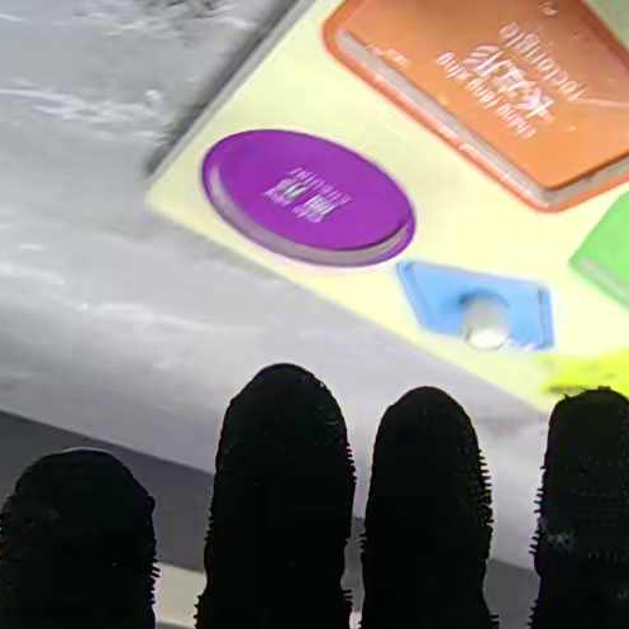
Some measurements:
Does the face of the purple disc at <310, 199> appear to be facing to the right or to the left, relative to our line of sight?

left

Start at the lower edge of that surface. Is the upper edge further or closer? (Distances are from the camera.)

closer

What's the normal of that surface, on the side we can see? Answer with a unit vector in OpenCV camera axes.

(-0.19, 0.88, -0.43)

